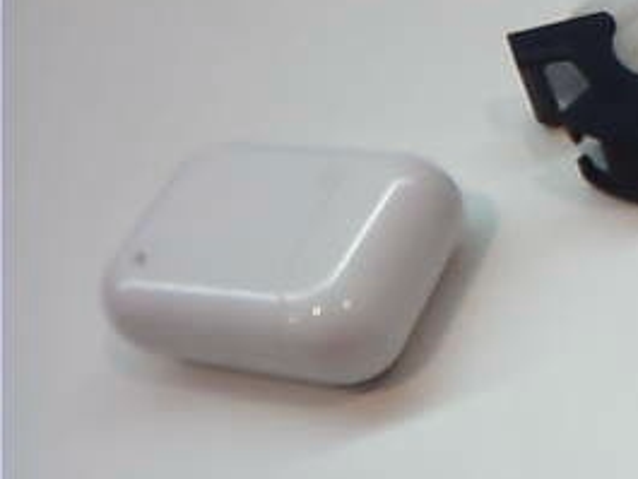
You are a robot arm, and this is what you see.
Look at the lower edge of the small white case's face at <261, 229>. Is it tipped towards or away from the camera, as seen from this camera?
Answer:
towards the camera
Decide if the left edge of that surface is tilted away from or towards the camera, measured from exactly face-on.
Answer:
away from the camera
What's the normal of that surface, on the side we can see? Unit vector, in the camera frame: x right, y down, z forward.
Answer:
[-0.43, -0.59, -0.68]
